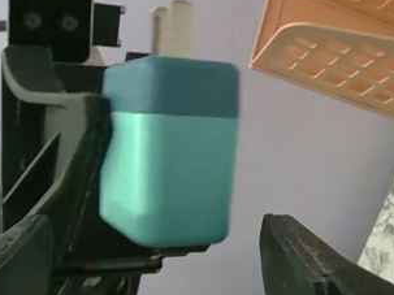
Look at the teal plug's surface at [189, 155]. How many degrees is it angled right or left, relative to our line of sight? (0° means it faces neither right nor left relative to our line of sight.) Right by 21°.
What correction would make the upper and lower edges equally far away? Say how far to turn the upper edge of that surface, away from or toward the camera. Turn it away from the camera by 5°.
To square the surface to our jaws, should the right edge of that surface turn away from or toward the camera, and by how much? Turn it toward the camera by 19°.
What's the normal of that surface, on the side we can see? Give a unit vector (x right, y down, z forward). (0.36, 0.07, -0.93)
